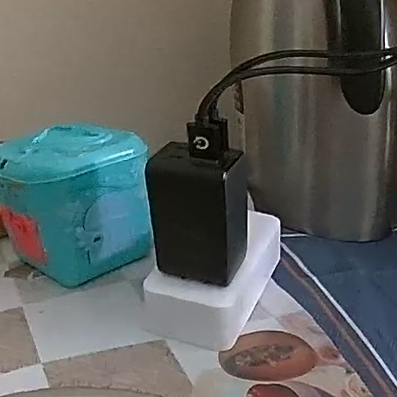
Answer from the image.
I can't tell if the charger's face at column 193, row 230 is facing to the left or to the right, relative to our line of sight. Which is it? Left.
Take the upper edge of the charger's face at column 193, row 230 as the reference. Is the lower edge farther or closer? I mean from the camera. Farther.
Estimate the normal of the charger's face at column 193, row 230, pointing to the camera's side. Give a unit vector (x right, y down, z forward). [-0.25, 0.43, -0.87]
